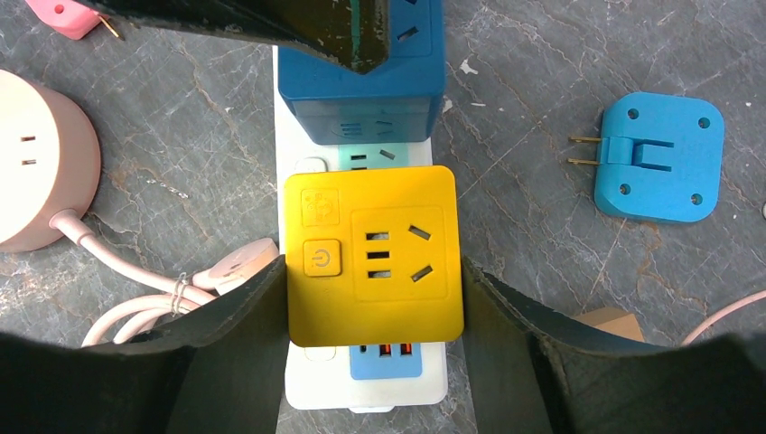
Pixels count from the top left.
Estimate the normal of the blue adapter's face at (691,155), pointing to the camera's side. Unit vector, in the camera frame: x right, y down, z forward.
(-0.06, -0.08, -1.00)
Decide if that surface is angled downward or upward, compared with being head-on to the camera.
Up
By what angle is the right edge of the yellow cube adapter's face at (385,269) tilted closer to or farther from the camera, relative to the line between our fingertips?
1° closer
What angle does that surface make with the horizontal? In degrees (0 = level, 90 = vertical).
2°
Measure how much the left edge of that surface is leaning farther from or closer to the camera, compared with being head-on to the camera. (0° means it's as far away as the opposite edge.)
0°
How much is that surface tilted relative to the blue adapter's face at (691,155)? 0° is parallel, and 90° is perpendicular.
3°
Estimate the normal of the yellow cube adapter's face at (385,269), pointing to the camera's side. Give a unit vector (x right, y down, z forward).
(-0.01, -0.08, -1.00)
